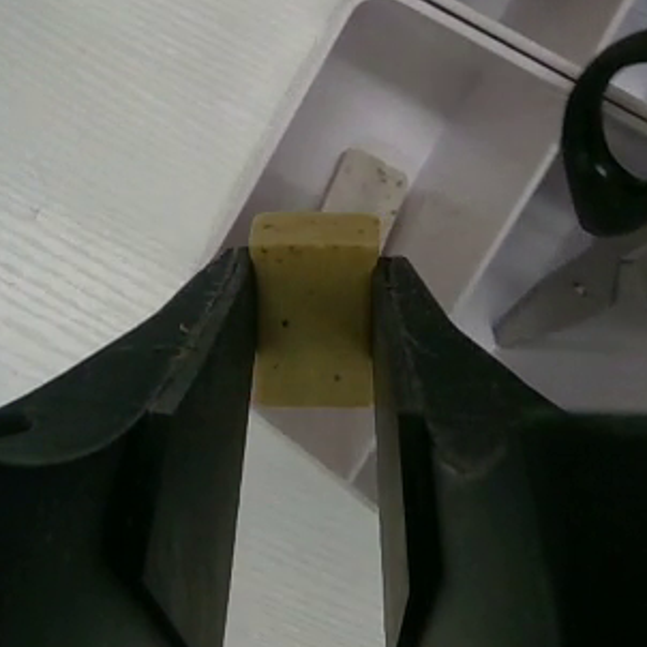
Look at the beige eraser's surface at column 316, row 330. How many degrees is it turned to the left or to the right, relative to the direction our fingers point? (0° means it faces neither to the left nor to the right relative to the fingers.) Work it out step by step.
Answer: Normal (right, down, forward): [-0.05, 0.43, -0.90]
Fingers: [0.02, -0.87, 0.49]
Result: Left by 2°
